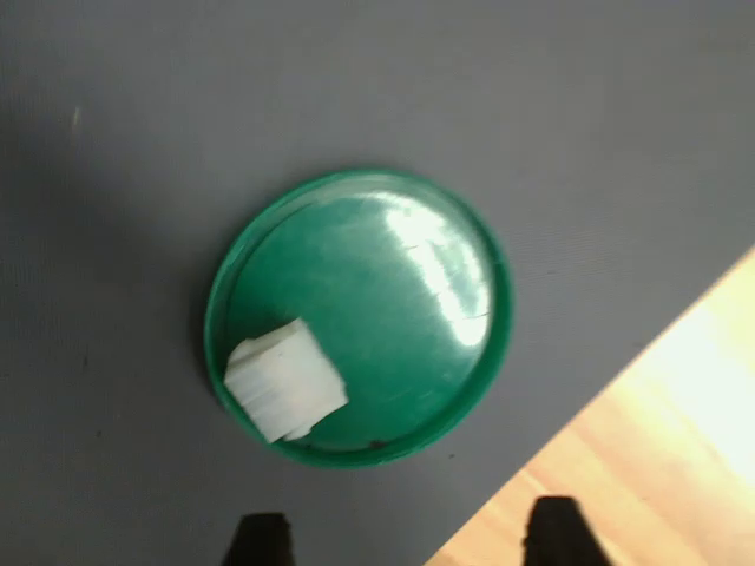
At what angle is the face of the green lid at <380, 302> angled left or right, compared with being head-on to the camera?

13° right

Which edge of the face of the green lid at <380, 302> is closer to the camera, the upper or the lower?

the upper edge

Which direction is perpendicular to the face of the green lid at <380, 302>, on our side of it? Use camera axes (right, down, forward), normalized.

x=0.21, y=0.30, z=-0.93

